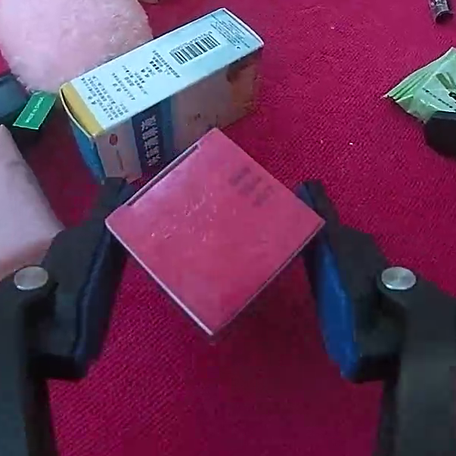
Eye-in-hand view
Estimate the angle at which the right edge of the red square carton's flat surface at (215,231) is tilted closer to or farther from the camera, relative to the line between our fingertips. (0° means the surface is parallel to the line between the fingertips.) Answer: 2° farther from the camera
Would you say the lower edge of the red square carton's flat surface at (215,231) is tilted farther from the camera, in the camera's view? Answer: No
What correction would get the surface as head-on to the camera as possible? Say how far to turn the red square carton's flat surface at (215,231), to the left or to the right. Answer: Turn it 3° to the left
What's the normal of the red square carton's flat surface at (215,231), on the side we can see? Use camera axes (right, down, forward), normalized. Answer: (0.07, -0.32, -0.94)
